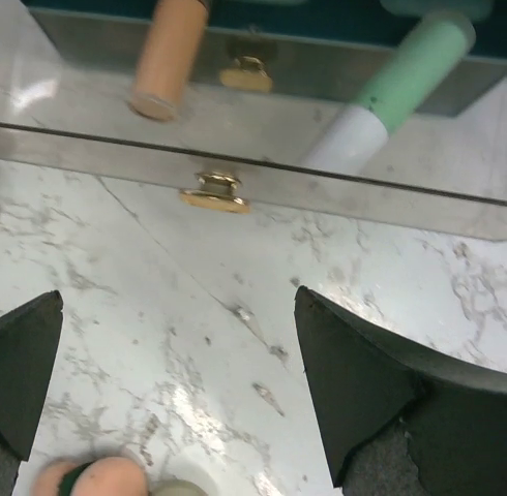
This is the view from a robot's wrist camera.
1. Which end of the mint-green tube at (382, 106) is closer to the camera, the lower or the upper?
The lower end
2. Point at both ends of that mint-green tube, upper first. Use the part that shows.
(463, 14) and (319, 178)
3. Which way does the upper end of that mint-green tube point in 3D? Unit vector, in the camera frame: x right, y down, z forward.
(0.65, -0.75, 0.09)
